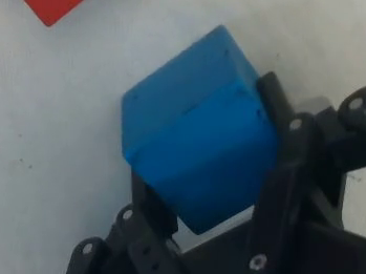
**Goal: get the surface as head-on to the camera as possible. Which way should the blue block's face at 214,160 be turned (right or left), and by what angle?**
turn it left by 2°

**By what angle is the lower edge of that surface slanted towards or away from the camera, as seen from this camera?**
away by 37°

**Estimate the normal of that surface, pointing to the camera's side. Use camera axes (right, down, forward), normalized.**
[-0.01, 0.57, -0.82]

